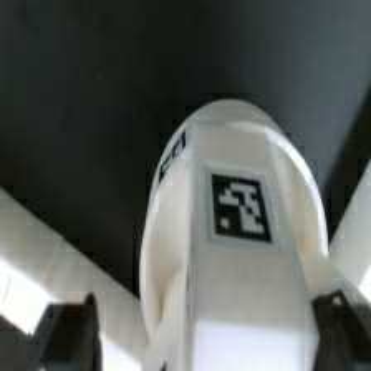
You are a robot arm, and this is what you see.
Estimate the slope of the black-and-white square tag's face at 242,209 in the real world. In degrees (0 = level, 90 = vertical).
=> 75°
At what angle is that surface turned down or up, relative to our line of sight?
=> Up by 52°
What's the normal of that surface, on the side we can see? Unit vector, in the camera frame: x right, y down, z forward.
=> (0.07, -0.80, -0.59)
